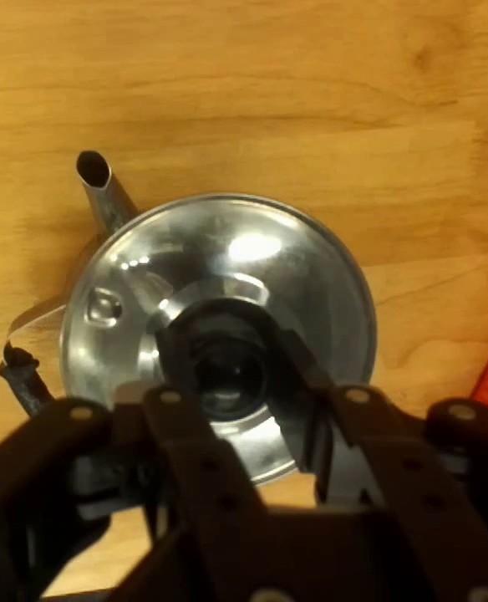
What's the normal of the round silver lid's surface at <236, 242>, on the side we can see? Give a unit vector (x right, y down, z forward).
x=0.21, y=0.15, z=-0.97

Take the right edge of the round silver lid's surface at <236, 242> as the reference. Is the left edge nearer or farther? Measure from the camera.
nearer

